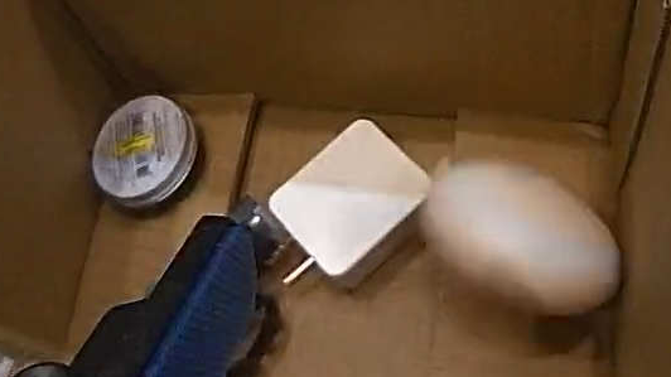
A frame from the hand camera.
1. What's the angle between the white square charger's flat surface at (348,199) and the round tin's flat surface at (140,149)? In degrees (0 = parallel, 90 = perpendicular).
8°.
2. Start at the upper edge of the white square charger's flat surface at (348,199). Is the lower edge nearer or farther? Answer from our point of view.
Nearer.
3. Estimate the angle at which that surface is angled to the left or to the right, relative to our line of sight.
13° to the left.
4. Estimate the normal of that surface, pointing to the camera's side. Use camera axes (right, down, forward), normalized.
(-0.23, -0.33, -0.92)
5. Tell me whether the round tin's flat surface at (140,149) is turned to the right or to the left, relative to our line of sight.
To the left.
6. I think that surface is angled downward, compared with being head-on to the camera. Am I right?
No.
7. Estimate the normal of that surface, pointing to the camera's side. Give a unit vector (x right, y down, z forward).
(-0.35, -0.38, -0.86)
